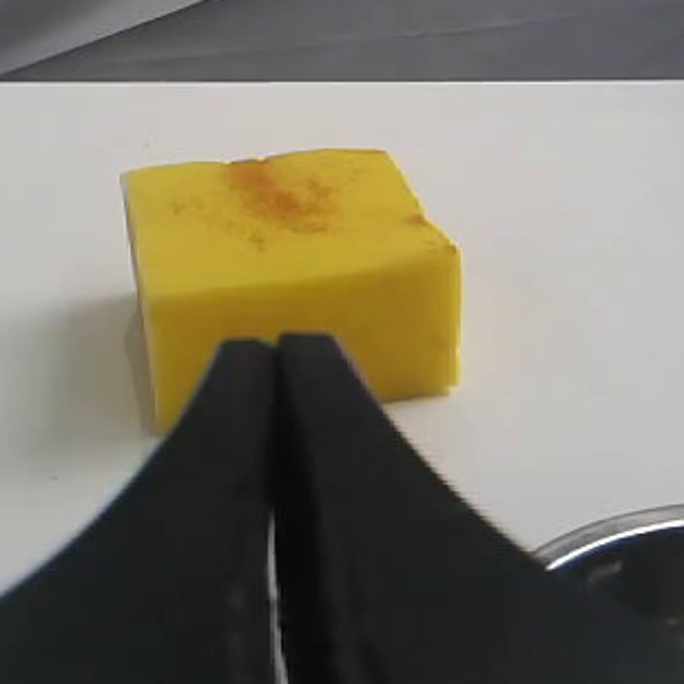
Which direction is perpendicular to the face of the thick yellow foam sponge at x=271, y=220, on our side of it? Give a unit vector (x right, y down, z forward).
[0.06, -0.78, -0.63]
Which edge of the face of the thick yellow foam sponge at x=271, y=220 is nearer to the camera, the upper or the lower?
The lower edge.
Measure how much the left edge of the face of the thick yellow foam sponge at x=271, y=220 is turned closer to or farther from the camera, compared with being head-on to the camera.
Closer to the camera by 2 degrees.
